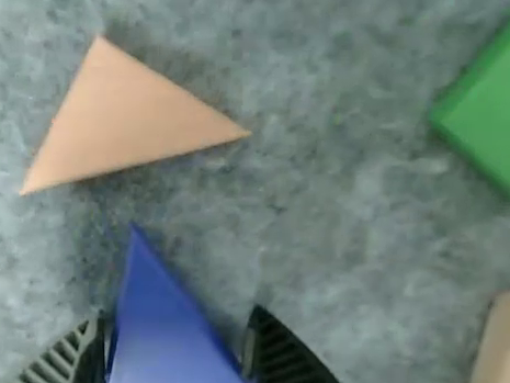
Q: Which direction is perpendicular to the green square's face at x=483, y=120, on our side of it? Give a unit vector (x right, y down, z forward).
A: [0.17, 0.18, -0.97]
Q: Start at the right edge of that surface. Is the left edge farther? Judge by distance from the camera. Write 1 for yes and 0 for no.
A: 0
